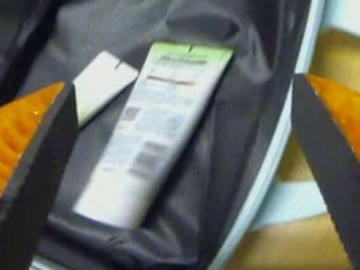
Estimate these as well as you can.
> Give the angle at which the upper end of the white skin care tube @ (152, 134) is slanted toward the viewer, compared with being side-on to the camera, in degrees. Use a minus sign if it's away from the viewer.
-11
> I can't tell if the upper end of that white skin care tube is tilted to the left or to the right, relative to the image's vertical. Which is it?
to the right
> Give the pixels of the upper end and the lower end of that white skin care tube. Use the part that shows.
(196, 38) and (105, 226)
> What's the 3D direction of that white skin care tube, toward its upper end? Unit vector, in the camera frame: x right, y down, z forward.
[0.34, -0.92, 0.20]
